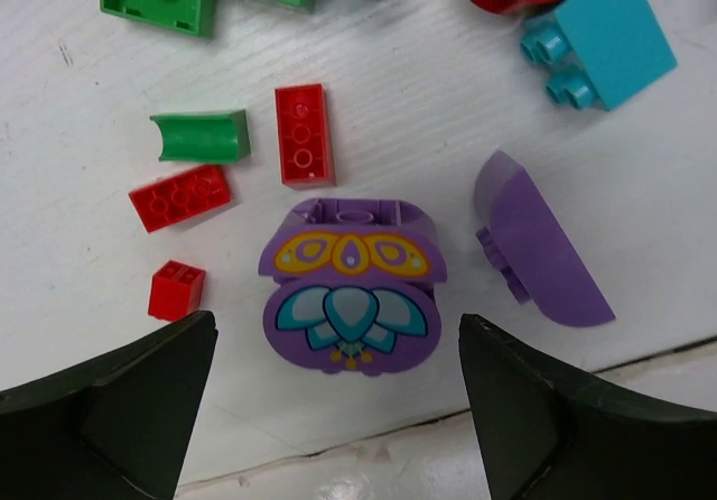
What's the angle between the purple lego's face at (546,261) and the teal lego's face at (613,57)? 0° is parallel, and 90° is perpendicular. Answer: 1°
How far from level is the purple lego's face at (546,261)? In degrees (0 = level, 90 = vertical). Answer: 0°
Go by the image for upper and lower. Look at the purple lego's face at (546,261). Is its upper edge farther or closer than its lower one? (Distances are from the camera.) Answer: closer
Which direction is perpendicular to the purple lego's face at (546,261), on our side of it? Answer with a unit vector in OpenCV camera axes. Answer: x=-0.06, y=0.37, z=-0.93
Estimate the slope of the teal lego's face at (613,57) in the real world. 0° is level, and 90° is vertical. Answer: 1°
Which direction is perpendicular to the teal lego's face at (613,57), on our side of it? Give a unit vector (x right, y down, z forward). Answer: x=-0.07, y=0.38, z=-0.92
